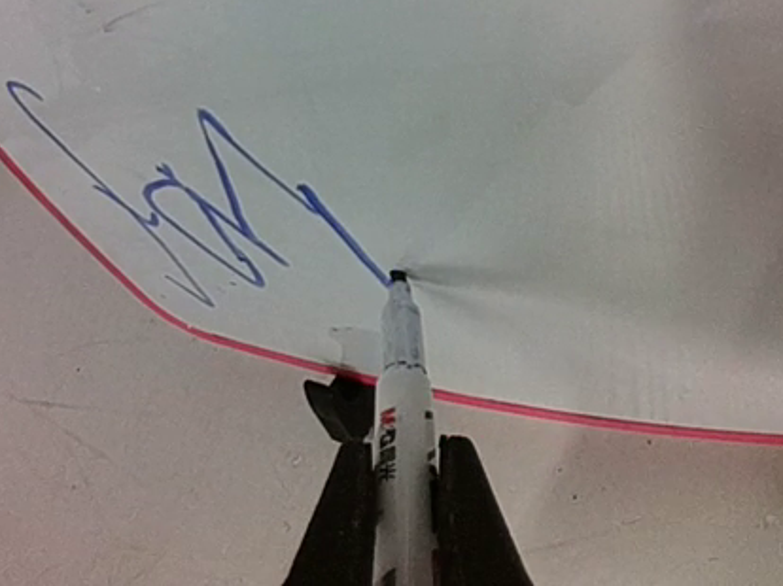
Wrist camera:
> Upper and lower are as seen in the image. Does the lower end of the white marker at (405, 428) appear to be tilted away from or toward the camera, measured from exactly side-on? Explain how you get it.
Ends: lower (409, 585); upper (401, 271)
Axis, upper to lower (right, down, forward): (0.00, 0.48, -0.88)
Result: Toward the camera.
